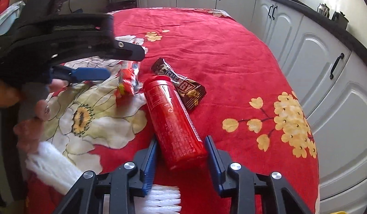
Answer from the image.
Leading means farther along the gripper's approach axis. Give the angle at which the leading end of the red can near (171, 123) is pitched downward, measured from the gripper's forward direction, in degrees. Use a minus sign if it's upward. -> -43
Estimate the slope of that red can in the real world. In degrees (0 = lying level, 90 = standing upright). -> 5°
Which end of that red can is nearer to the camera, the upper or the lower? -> Lower
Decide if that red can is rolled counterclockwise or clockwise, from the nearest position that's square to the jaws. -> CCW
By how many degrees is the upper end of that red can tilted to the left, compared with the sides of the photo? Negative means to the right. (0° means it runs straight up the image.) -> 21
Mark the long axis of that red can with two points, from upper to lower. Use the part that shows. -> (153, 76) and (190, 169)
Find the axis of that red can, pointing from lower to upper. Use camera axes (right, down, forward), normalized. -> (-0.37, -0.79, 0.49)
